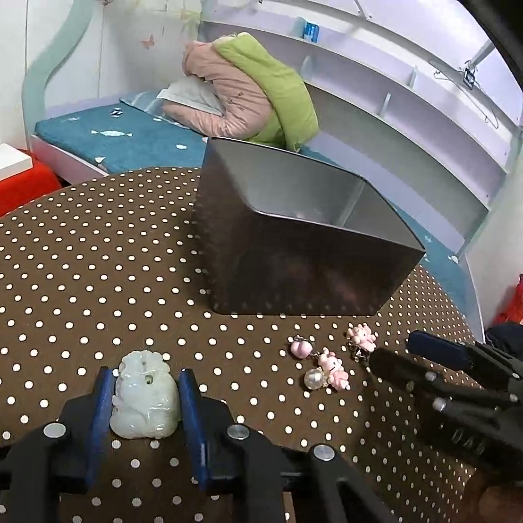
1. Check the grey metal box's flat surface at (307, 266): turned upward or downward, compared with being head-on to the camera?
Downward.
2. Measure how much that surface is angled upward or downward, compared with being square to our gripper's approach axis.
Downward by 37°.
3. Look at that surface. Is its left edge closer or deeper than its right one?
Closer.
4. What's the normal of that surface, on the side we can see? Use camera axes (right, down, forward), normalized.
(0.28, 0.70, -0.66)
